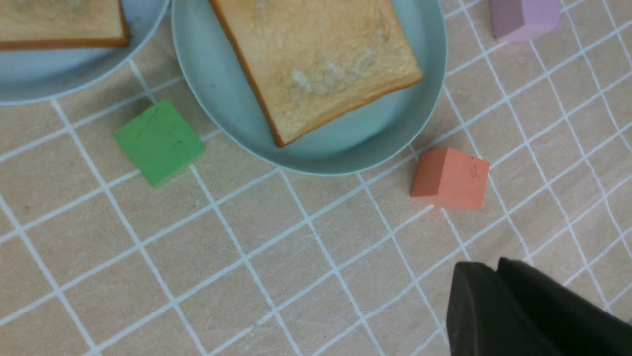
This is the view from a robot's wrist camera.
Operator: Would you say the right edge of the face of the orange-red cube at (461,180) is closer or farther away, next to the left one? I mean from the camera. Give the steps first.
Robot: Normal (right, down, forward): x=0.31, y=-0.07, z=-0.95
Result: farther away
